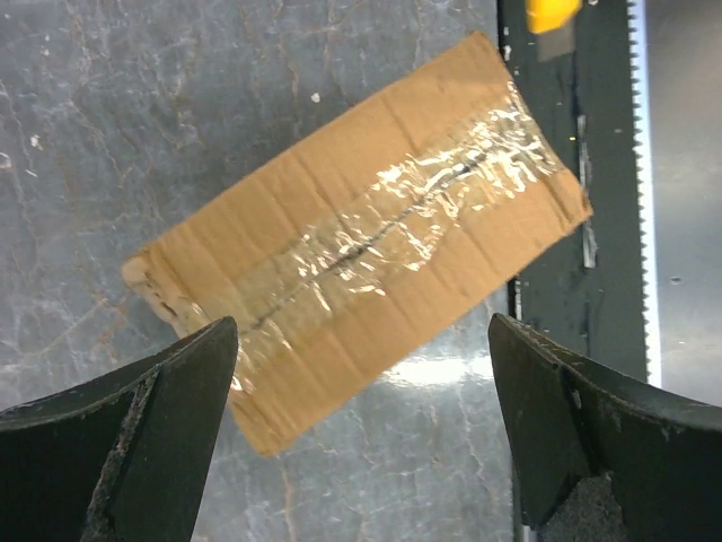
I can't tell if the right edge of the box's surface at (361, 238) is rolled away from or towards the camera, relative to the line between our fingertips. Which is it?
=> Away from the camera
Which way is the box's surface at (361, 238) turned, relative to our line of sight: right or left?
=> Right
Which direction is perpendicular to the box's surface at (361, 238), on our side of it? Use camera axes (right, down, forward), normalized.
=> [0.14, 0.00, -0.99]
